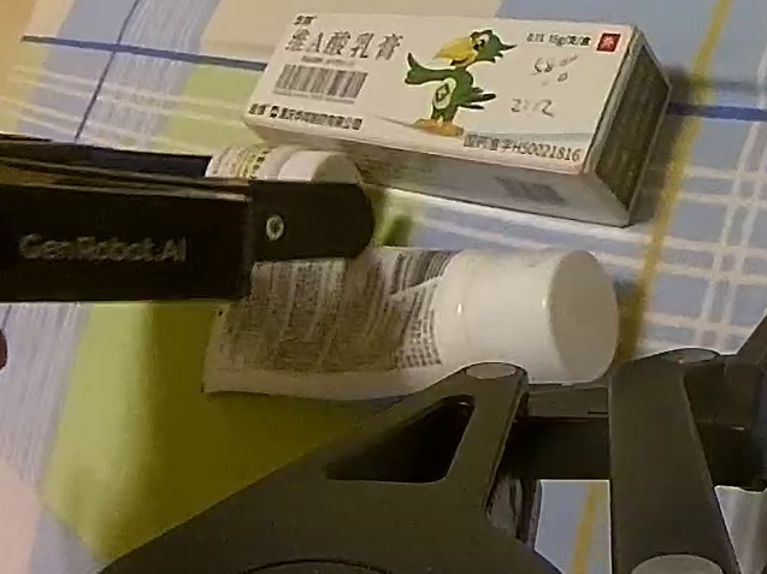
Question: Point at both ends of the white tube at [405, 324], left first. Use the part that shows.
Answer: [195, 344] and [617, 296]

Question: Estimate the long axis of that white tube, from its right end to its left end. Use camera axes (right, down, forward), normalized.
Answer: [-0.63, 0.11, 0.77]

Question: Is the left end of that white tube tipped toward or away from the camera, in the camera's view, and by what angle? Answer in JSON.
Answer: {"direction": "away", "degrees": 53}

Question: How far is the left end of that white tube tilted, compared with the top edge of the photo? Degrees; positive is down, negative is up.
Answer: 6

